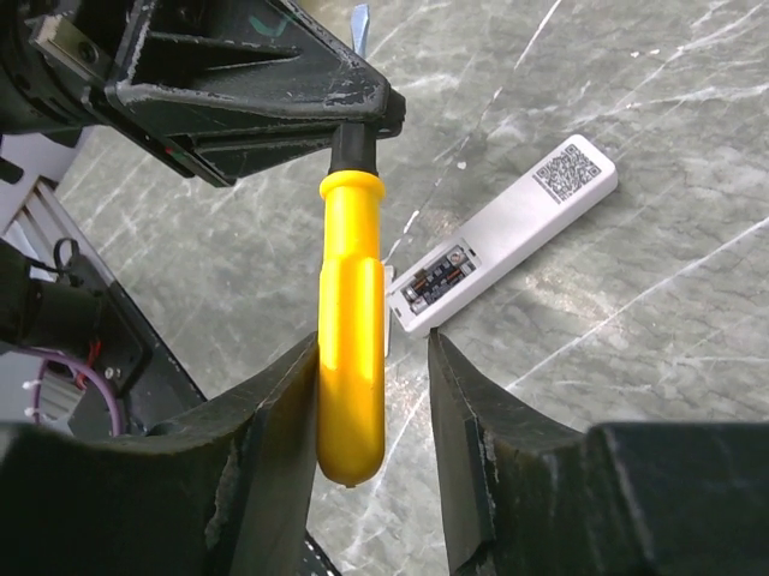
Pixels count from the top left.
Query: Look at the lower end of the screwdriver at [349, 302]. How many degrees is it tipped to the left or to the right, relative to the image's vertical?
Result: 1° left
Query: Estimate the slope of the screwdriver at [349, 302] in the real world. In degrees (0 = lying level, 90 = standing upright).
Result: 2°
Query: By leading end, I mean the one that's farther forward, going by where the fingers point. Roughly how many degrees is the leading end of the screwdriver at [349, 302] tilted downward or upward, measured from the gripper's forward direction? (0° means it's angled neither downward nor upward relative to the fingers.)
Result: 24° up
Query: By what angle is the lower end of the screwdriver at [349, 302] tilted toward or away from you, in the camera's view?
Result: 16° toward
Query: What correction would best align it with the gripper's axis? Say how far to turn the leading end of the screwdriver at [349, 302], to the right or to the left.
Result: turn it 1° right
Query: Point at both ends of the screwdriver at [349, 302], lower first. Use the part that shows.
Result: [346, 486] and [353, 123]
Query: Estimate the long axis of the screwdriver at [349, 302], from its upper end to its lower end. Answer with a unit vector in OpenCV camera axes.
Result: (0.00, 0.96, -0.27)
